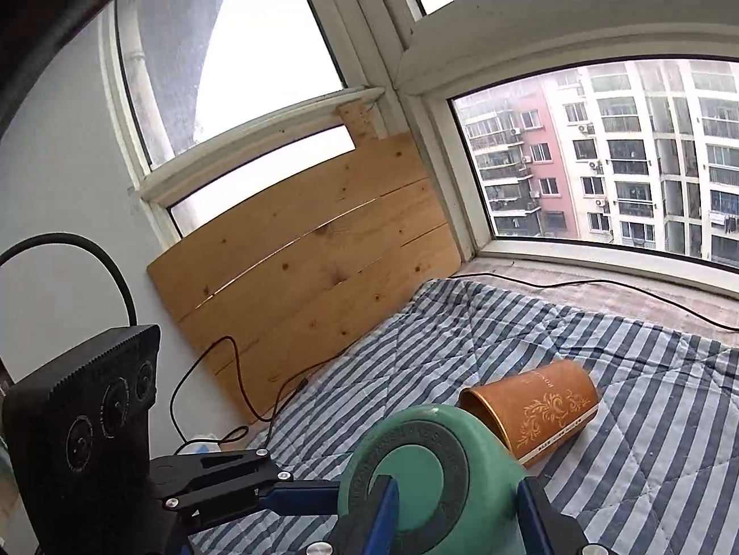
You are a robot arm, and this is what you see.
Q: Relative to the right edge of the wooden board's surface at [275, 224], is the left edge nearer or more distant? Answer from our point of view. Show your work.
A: Normal (right, down, forward): [0.44, -0.01, -0.90]
Result: nearer
